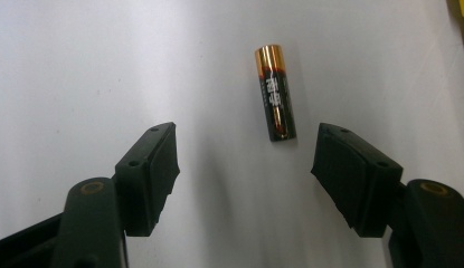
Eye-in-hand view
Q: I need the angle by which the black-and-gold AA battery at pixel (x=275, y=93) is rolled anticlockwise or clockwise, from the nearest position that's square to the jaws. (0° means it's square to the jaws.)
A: 10 degrees anticlockwise.
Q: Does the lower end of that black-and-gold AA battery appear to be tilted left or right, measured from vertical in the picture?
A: Right.
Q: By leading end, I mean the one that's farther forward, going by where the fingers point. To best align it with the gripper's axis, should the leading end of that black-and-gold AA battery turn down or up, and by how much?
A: Turn it 71 degrees down.
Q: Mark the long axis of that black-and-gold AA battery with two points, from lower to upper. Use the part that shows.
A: (x=283, y=139) and (x=267, y=45)
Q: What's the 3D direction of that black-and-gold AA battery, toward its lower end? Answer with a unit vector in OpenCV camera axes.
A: [0.16, 0.99, -0.02]
